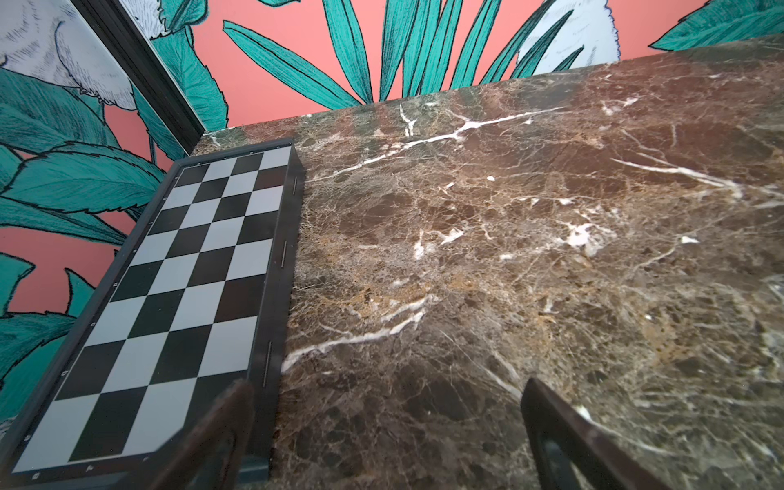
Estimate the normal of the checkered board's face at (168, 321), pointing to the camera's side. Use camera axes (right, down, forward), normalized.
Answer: [-0.13, -0.61, -0.78]
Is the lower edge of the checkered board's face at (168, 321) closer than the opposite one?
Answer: yes
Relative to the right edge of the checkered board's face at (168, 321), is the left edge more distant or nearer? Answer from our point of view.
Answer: more distant
